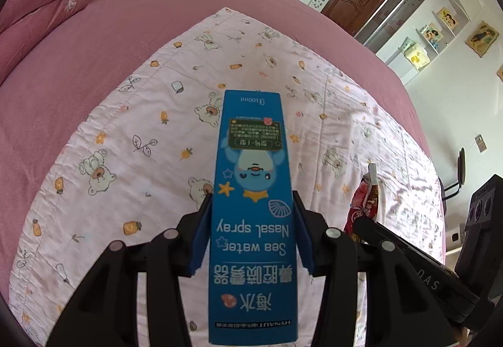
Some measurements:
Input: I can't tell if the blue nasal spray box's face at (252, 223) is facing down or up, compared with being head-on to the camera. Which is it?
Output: Up
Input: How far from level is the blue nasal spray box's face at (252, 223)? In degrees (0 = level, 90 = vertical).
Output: 16°
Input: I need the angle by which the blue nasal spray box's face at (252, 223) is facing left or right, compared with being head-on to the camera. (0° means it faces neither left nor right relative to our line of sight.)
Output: 6° right
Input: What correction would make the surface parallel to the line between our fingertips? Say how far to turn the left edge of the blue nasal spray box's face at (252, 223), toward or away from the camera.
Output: Turn it 5° away from the camera
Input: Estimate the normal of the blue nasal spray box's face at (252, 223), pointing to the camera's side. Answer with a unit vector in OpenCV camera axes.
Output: x=0.09, y=-0.44, z=-0.90
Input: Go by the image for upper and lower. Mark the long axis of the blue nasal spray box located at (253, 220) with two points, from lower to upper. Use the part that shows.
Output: (255, 346) and (251, 89)
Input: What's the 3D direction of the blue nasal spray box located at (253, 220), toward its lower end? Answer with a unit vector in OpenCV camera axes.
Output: x=0.01, y=0.90, z=-0.44
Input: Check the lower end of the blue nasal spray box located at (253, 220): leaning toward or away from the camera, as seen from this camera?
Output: Toward
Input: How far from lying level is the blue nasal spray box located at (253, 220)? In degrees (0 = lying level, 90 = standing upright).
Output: 4°
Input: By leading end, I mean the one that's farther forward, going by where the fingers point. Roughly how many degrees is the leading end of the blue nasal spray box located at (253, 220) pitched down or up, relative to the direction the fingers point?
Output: 41° up
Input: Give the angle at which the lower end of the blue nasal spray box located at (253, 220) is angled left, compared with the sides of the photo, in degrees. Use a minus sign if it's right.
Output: -1
